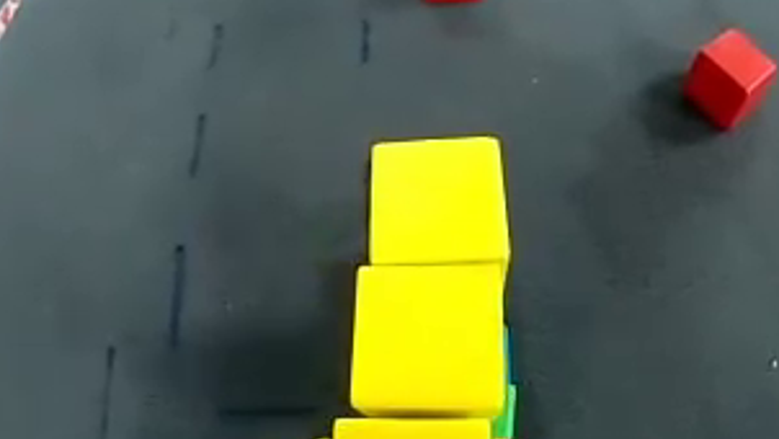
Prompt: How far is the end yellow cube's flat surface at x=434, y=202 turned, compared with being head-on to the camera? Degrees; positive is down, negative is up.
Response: -25

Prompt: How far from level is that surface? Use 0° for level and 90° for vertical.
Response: 2 degrees

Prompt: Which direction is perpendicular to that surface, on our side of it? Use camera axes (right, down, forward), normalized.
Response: [-0.11, -0.40, -0.91]

